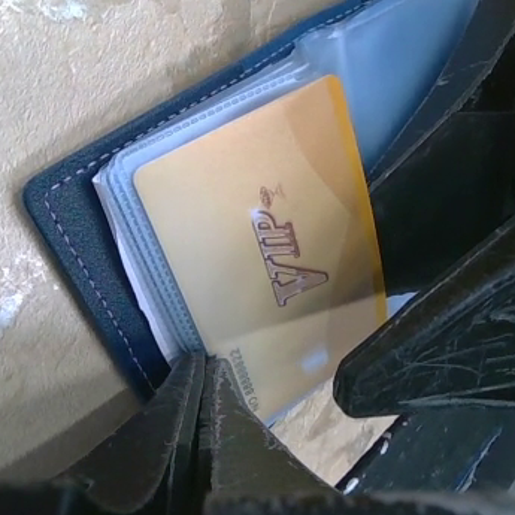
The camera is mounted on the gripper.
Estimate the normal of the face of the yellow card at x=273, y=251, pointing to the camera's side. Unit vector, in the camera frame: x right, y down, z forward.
x=0.50, y=0.33, z=-0.80
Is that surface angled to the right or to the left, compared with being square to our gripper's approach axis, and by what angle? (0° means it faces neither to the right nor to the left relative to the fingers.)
to the right by 30°
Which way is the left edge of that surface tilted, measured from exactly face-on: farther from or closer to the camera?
closer to the camera
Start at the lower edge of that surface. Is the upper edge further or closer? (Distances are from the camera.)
closer
